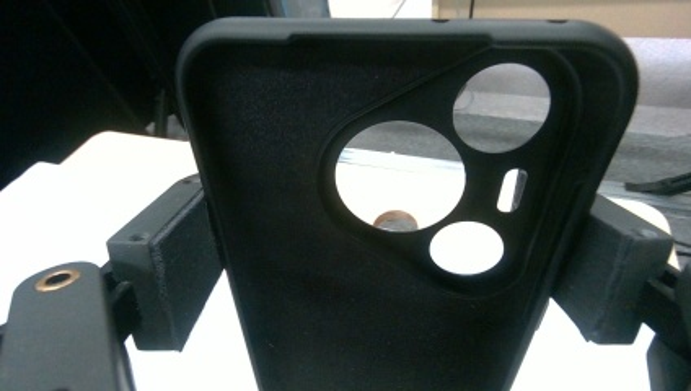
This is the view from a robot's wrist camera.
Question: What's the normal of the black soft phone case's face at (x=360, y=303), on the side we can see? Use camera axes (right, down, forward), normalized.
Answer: (-0.07, 0.45, -0.89)

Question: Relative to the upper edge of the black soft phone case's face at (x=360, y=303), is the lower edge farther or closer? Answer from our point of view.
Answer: farther

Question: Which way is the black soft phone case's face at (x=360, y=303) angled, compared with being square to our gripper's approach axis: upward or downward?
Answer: downward

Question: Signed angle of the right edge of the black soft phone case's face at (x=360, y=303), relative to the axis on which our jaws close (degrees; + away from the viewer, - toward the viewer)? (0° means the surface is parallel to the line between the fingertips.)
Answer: -4

